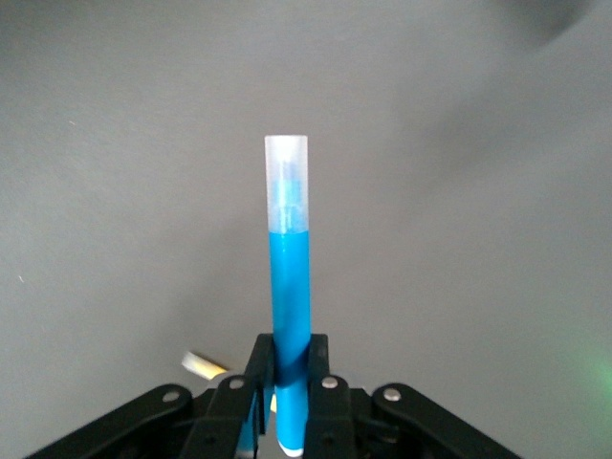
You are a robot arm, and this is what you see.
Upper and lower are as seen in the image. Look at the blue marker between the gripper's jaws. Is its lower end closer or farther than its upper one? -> Farther.
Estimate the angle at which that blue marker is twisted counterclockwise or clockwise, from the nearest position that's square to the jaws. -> 0°.
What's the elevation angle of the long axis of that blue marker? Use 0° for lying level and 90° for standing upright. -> 13°.
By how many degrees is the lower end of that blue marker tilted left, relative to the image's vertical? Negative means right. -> -1
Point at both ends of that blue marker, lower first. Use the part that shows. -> x=294, y=456 and x=286, y=136
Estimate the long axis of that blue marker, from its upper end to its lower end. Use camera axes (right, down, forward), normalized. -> (0.02, 0.99, 0.11)
